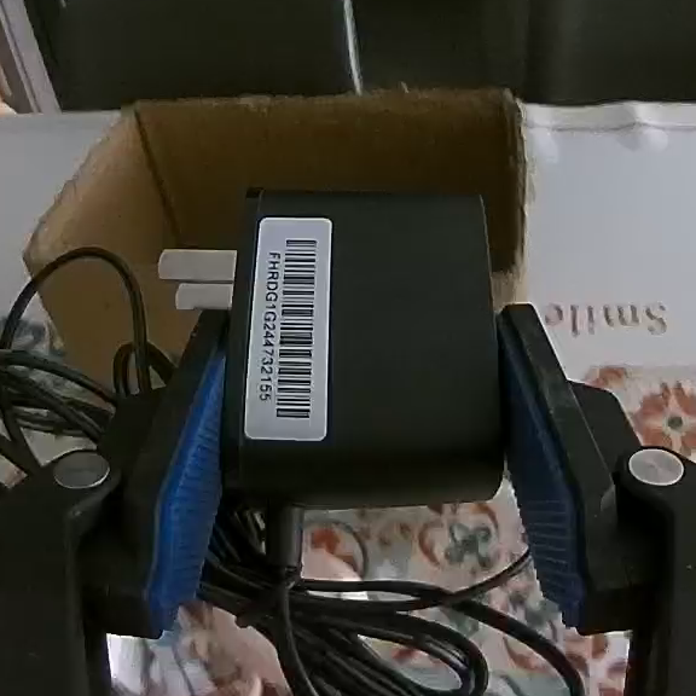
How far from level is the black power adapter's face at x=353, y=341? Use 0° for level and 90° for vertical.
22 degrees
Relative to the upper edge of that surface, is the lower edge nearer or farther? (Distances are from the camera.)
nearer
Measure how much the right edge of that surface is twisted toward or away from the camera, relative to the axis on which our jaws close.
0 degrees
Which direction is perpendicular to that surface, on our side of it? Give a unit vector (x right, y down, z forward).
x=-0.01, y=-0.35, z=-0.94
